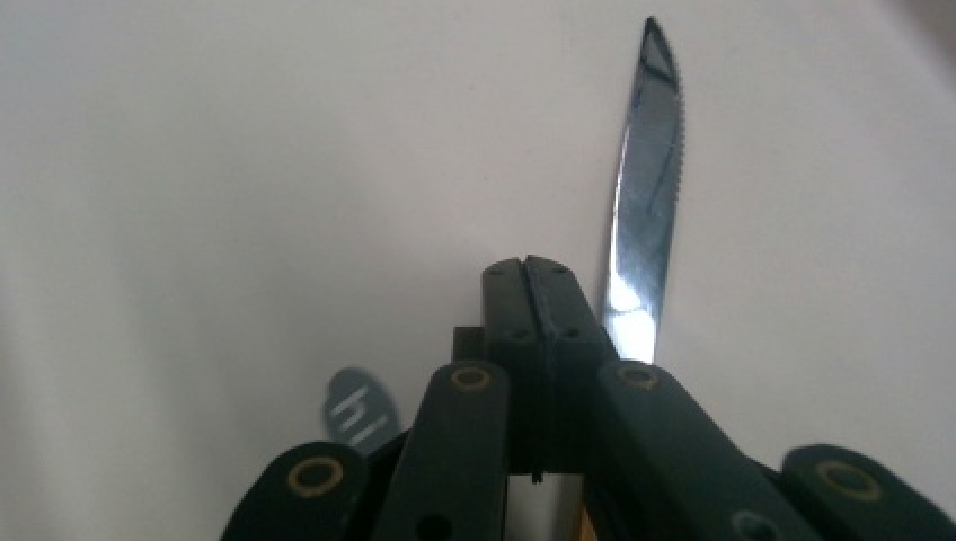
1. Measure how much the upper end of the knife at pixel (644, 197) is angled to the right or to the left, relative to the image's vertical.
Right by 6 degrees
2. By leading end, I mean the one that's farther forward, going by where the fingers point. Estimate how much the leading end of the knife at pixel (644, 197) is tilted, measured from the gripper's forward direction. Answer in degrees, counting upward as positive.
64
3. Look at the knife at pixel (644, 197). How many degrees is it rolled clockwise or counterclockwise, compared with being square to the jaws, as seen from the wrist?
CW by 10 degrees
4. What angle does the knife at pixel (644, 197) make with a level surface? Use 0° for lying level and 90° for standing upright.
0 degrees
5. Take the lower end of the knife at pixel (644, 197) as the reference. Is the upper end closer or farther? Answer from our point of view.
Farther
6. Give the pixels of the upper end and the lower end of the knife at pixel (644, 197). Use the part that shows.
(663, 18) and (627, 358)
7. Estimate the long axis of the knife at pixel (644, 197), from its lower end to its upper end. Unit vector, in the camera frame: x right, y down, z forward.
(0.15, -0.98, 0.15)
